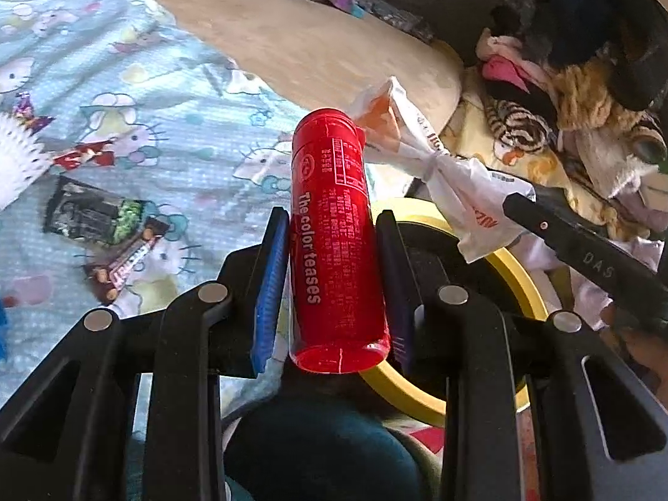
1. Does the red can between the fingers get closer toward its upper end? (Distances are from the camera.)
No.
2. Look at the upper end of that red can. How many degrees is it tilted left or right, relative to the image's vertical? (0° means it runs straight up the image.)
5° left.
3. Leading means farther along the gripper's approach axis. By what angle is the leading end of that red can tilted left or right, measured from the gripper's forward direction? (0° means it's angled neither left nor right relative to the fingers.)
5° left.
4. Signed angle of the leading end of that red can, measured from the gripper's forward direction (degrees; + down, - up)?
-29
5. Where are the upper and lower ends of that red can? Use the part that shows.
(x=322, y=108) and (x=347, y=373)
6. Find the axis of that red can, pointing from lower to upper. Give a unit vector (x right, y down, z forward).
x=-0.08, y=-0.89, z=0.45
